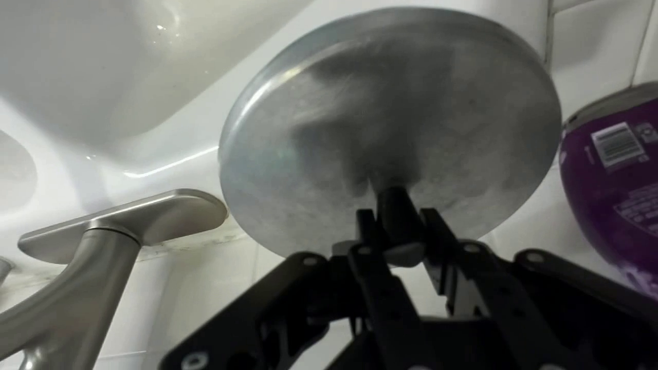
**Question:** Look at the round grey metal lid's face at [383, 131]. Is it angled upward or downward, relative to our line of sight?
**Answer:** down

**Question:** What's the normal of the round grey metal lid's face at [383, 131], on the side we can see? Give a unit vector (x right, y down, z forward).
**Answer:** (0.05, 0.68, -0.73)

